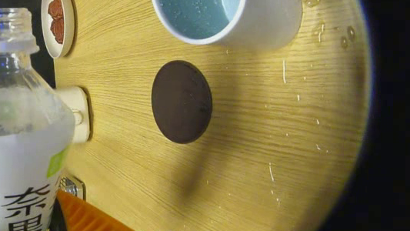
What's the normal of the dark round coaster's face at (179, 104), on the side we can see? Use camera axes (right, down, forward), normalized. x=-0.61, y=0.14, z=-0.78
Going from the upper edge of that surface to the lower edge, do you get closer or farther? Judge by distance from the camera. Farther
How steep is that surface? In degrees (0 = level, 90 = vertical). 1°
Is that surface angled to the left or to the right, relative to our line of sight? To the left
